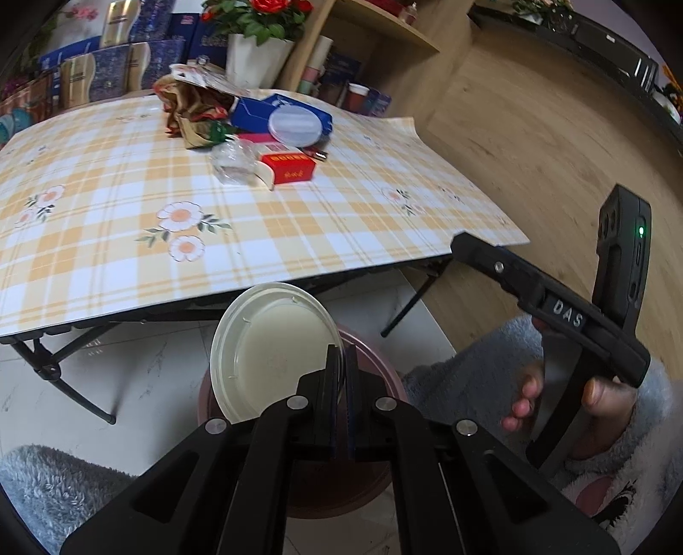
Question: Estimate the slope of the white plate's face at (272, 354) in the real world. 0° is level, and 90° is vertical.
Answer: 32 degrees

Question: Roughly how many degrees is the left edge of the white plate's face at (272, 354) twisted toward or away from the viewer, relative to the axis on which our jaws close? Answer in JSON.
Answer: {"direction": "away", "degrees": 1}

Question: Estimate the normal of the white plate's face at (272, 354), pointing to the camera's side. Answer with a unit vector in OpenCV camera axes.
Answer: x=0.01, y=-0.31, z=-0.95

